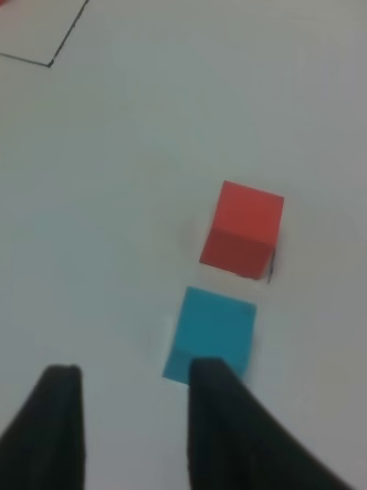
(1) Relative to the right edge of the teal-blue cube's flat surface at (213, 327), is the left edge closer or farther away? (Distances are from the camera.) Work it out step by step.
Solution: Normal (right, down, forward): (0.19, -0.57, -0.80)
Result: Closer.
